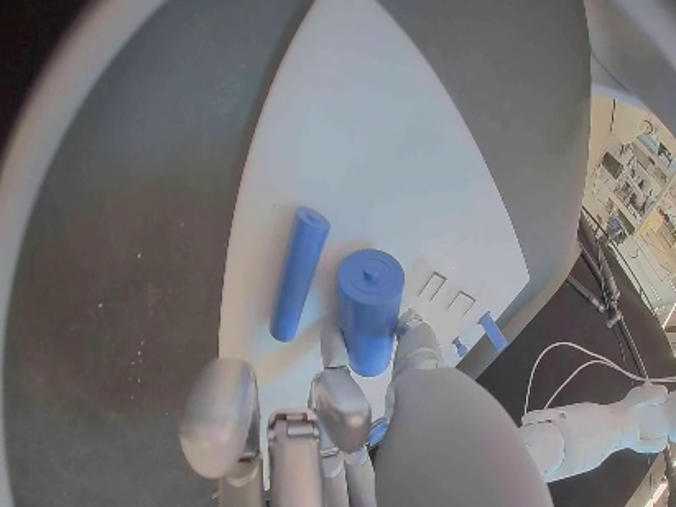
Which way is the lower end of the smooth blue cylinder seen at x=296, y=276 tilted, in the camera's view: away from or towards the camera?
Away
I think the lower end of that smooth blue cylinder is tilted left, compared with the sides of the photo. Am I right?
Yes
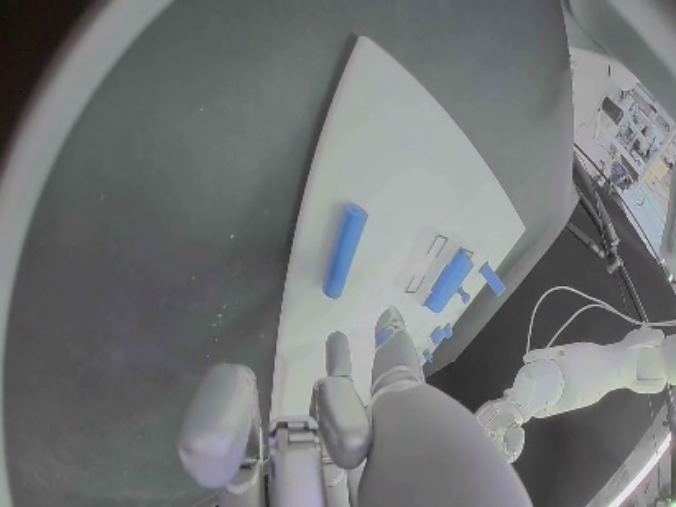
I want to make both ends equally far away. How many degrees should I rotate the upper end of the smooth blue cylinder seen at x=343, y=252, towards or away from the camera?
Turn it away from the camera by 29 degrees
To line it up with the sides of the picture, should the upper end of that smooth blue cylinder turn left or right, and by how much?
Turn it left by 17 degrees
